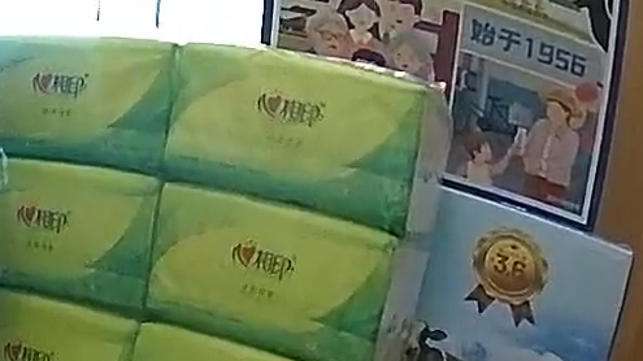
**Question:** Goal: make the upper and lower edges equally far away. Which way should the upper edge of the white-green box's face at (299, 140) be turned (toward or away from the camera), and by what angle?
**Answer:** Turn it 5° toward the camera.

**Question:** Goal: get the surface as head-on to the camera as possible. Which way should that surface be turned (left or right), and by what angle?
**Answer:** Turn it 16° right.

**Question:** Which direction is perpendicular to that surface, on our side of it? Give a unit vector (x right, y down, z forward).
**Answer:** [-0.26, -0.06, -0.96]

